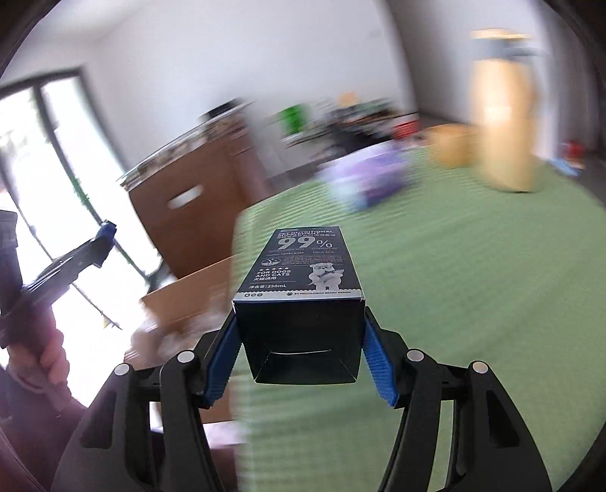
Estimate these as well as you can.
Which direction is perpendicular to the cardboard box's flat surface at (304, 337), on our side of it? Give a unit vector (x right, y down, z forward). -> x=-0.05, y=0.25, z=-0.97
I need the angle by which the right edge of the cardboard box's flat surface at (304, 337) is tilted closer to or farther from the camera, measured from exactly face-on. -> closer to the camera by 3°
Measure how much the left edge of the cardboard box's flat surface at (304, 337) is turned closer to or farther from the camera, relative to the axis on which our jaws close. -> farther from the camera by 3°
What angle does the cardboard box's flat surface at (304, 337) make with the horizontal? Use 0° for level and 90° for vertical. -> 64°
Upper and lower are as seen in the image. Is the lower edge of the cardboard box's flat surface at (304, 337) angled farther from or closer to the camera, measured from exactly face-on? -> farther from the camera
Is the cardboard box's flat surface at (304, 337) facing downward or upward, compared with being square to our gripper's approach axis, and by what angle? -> downward by 1°
